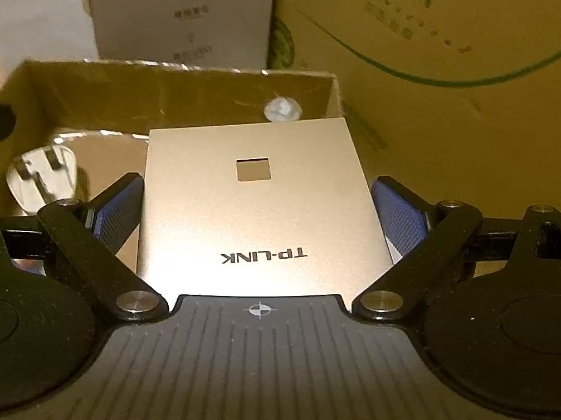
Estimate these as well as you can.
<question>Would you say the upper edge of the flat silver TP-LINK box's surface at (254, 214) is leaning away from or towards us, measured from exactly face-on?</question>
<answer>away</answer>
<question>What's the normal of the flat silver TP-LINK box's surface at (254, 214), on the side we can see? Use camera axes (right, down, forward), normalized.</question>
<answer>[0.04, -0.53, -0.85]</answer>
